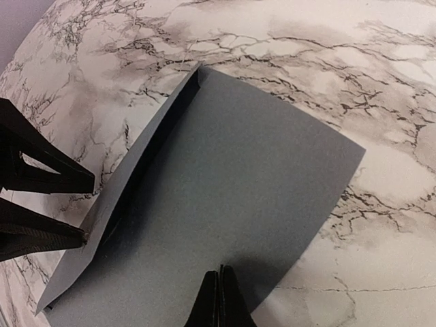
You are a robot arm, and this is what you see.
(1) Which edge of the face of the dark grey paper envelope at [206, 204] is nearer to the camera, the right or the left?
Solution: Right
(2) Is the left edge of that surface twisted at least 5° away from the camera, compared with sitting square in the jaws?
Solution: Yep
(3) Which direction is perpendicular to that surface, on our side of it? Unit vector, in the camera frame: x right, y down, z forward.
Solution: x=-0.28, y=-0.29, z=-0.92
